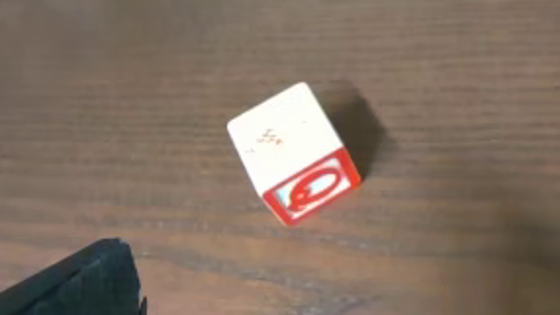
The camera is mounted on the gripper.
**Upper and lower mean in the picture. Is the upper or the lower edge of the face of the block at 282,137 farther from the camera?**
upper

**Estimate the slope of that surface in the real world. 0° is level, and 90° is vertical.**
1°

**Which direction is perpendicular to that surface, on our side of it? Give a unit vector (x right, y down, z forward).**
(-0.30, -0.44, -0.85)

